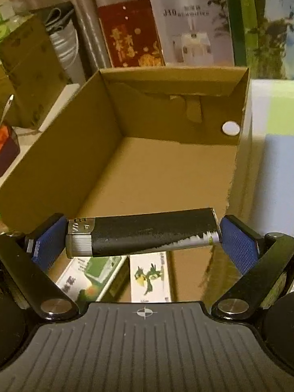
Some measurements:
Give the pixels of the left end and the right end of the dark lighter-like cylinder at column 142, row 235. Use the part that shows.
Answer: column 65, row 241 and column 219, row 225
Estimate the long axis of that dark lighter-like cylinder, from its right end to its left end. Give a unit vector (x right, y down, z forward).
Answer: [-0.99, 0.09, -0.10]
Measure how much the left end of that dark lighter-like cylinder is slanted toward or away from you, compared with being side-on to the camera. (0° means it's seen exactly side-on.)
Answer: 4° toward me
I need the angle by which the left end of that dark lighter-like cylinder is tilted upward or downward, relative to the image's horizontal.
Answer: 6° downward
